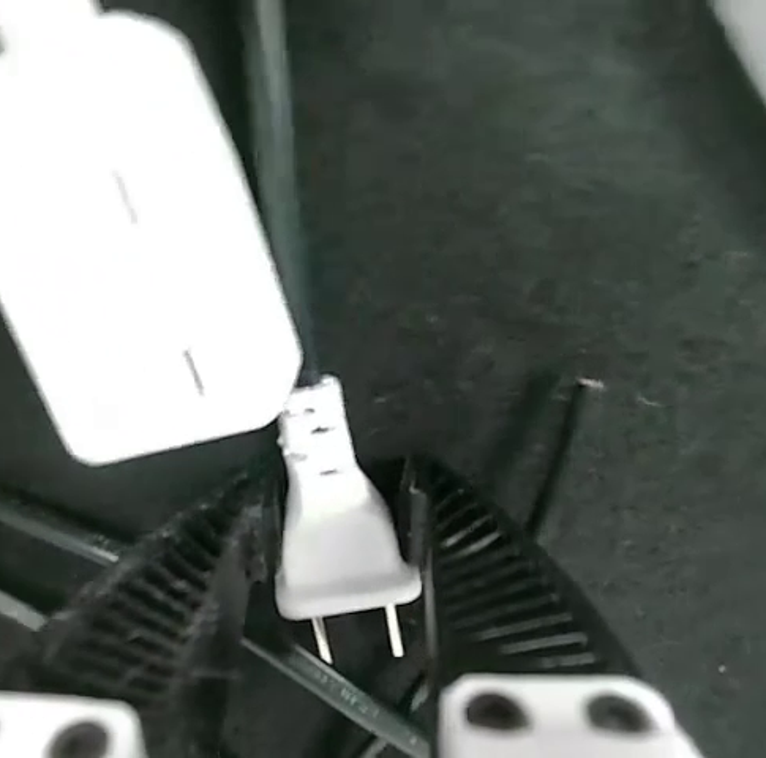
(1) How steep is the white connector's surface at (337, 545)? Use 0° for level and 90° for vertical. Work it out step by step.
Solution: Normal (right, down, forward): x=0.03, y=0.04, z=-1.00
Up: x=0.17, y=0.45, z=-0.88
Result: 26 degrees
